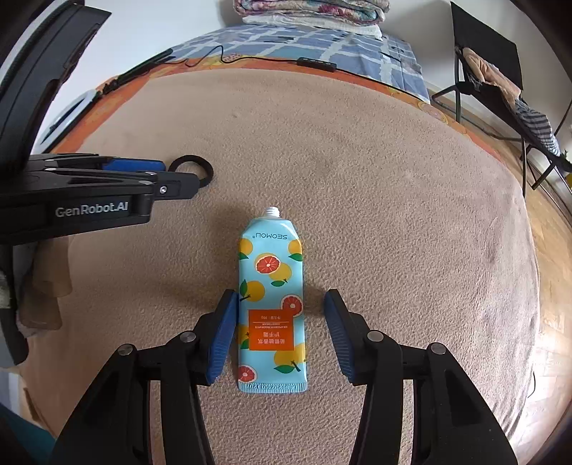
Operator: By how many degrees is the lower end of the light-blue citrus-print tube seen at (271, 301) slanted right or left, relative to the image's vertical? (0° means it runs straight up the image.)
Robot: right by 3 degrees
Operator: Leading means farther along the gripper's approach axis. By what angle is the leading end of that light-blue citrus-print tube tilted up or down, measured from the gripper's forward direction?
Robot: up by 60 degrees
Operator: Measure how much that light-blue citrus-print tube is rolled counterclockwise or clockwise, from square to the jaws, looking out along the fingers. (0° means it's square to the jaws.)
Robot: counterclockwise by 3 degrees
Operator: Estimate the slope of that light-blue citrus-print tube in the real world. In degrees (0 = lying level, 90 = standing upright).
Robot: 10 degrees
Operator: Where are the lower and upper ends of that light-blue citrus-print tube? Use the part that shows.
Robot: (276, 393) and (267, 207)
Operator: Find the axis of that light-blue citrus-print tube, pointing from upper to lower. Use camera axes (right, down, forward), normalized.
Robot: x=0.06, y=0.96, z=-0.29
